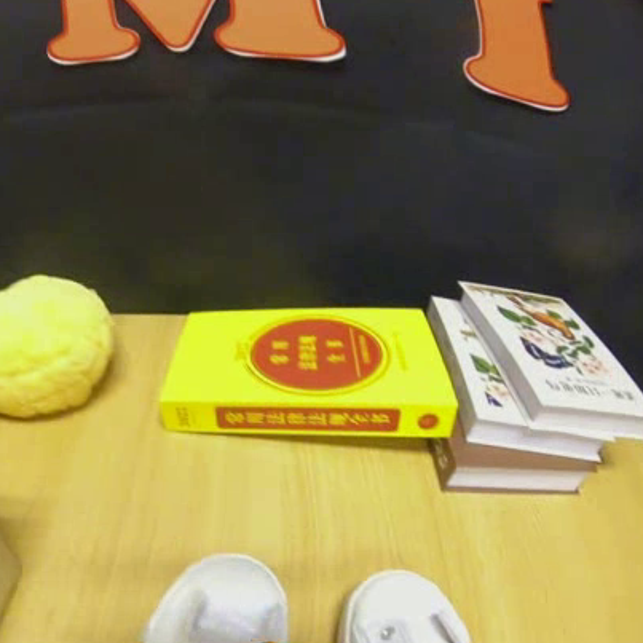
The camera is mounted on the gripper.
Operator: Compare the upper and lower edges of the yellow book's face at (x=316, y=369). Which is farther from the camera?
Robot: the upper edge
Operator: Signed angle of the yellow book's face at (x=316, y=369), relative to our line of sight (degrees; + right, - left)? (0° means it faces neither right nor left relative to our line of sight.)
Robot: -2
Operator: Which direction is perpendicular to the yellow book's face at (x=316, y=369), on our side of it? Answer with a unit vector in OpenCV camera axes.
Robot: x=-0.03, y=-0.86, z=-0.51
